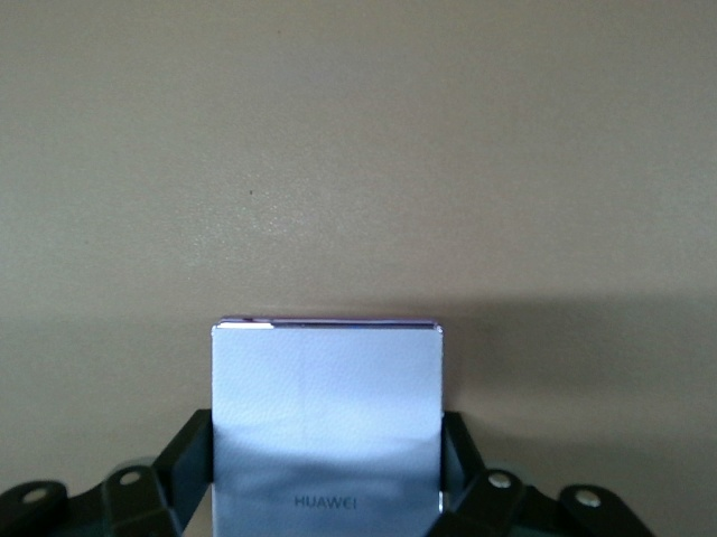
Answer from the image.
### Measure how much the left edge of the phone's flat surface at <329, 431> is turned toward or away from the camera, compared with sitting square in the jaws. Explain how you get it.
Normal (right, down, forward): x=-0.04, y=-0.03, z=-1.00
Line between the fingertips: x=1.00, y=-0.01, z=0.00
Result: 2° away from the camera

